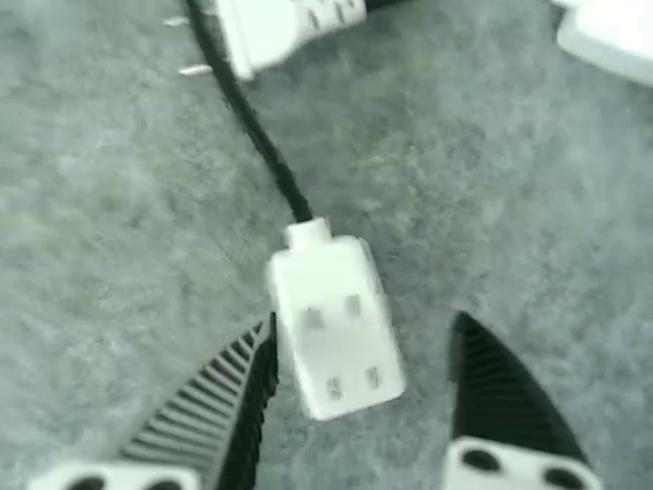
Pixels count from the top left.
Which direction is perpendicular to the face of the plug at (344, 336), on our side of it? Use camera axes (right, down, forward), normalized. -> [0.06, -0.02, -1.00]
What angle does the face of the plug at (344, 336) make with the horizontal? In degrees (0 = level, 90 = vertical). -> 10°
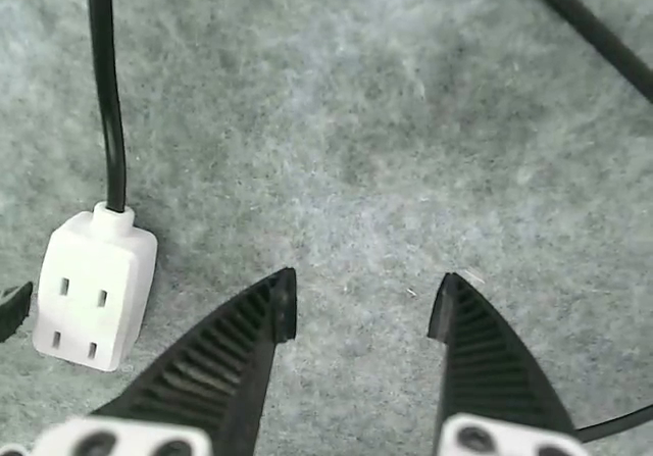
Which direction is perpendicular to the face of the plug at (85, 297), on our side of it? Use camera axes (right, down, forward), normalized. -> [-0.05, 0.34, -0.94]
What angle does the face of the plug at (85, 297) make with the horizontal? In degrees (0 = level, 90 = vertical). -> 6°
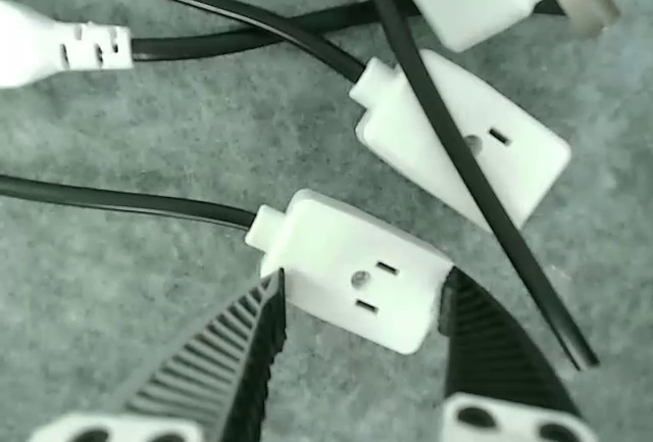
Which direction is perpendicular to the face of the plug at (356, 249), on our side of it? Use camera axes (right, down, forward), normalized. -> [0.02, 0.23, -0.97]
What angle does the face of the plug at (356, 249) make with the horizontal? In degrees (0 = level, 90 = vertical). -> 11°
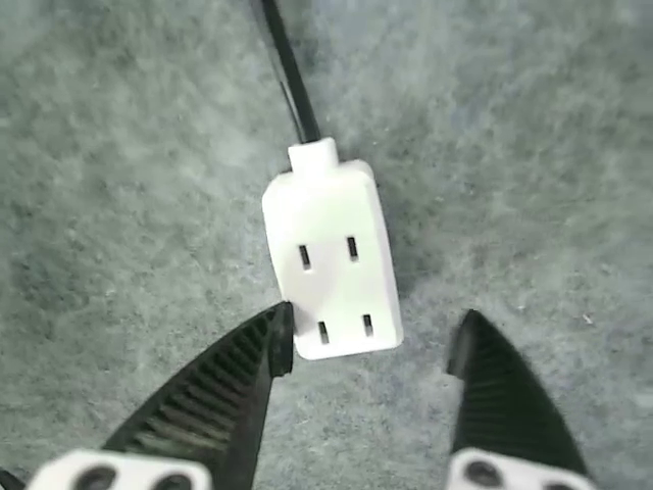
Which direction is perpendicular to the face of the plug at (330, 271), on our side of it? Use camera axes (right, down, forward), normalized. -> [-0.10, 0.42, -0.90]
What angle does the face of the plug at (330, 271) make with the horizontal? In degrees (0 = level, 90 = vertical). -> 4°
